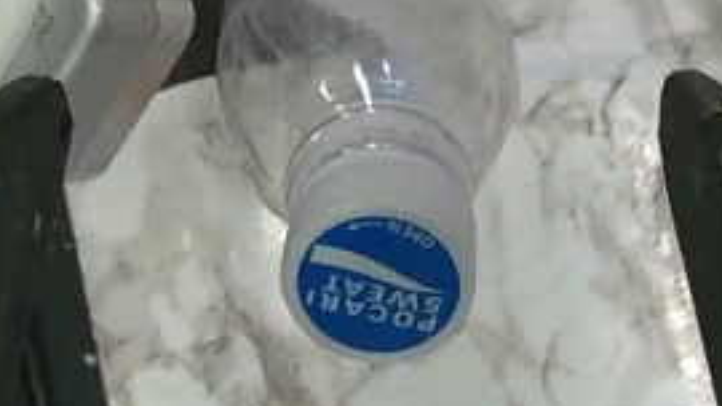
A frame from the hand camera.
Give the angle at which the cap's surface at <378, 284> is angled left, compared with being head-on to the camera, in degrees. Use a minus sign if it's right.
3
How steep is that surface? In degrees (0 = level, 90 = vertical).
18°
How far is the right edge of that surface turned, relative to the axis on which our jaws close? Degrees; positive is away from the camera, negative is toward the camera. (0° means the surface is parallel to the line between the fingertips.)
-1
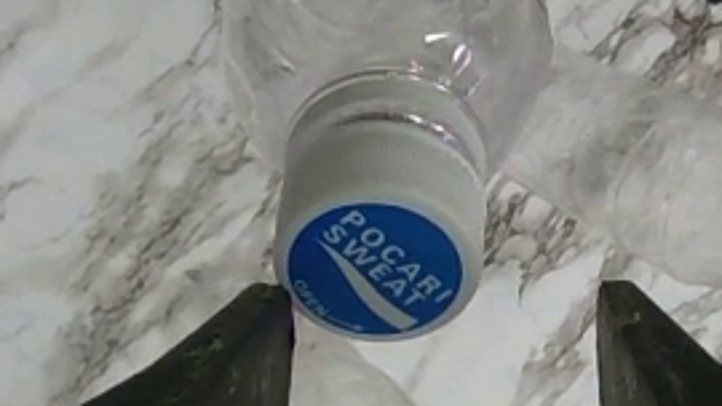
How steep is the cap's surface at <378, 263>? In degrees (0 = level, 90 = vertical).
29°
